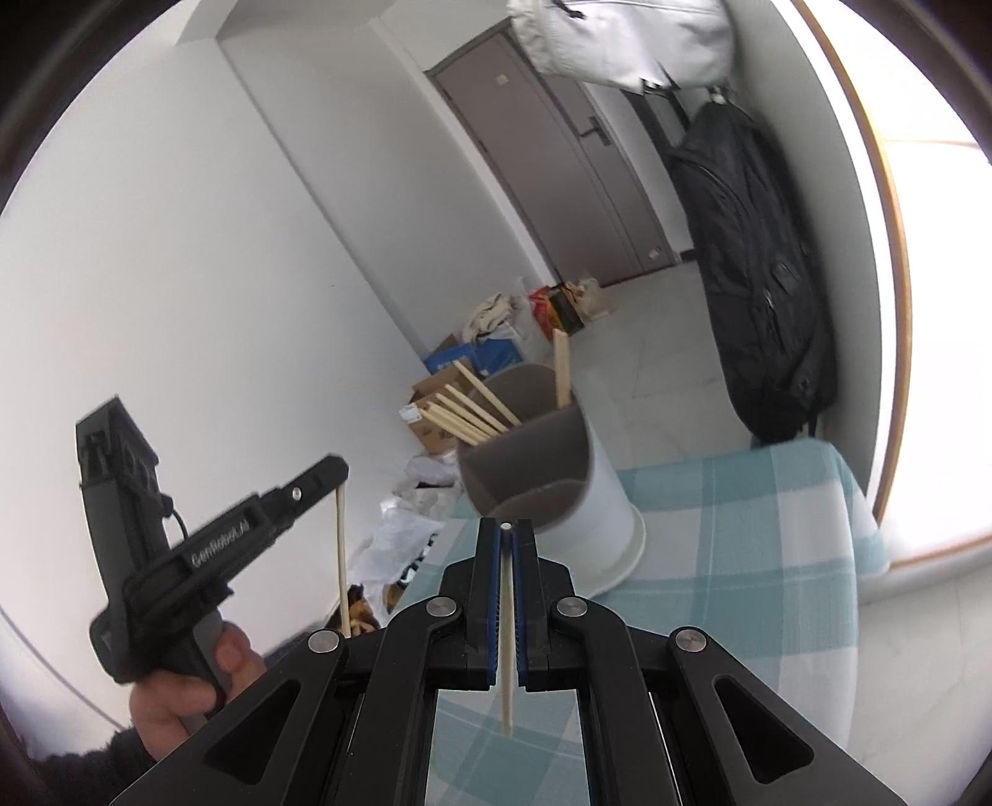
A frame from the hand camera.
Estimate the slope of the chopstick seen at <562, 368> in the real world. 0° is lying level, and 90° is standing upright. 65°
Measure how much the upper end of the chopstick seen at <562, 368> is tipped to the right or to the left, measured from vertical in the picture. Left by 2°
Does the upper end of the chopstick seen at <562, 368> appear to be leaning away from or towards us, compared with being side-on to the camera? Towards
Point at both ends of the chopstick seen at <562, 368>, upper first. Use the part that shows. <560, 328> and <563, 408>
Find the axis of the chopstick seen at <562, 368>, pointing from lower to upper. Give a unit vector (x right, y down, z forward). x=-0.13, y=-0.82, z=-0.56
